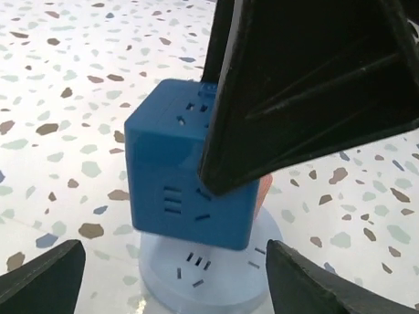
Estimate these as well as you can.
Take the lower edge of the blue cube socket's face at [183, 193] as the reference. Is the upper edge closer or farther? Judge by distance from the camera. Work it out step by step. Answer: Normal (right, down, forward): x=-0.17, y=0.45, z=-0.88
Result: Closer
